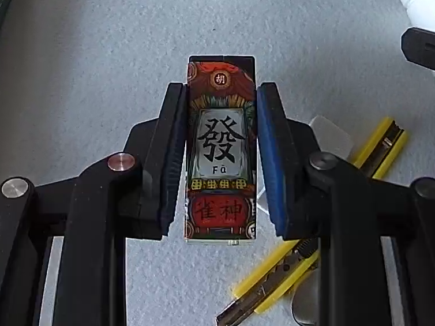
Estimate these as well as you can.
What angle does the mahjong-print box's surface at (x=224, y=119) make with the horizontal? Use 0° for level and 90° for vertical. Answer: 8°
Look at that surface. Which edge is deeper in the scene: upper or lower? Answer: the upper edge
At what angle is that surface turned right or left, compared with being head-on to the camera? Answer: 4° right
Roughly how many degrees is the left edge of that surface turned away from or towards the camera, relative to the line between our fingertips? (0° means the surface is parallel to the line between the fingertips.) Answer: 3° towards the camera
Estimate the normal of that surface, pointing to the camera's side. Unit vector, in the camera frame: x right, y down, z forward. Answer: x=0.05, y=-0.22, z=-0.97
